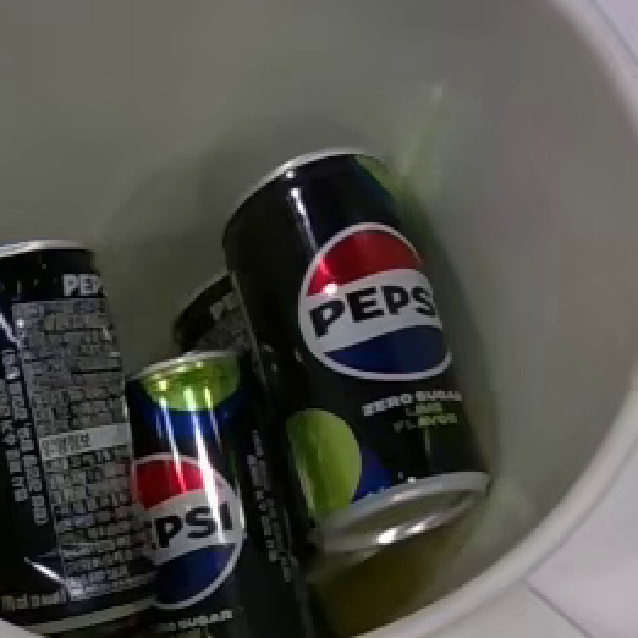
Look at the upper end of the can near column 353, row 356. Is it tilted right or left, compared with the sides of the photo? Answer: left
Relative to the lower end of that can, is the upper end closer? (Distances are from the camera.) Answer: no
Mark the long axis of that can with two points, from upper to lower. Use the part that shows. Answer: column 302, row 156 and column 399, row 541
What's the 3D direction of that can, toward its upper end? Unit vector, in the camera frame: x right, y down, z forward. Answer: x=-0.26, y=-0.87, z=0.42
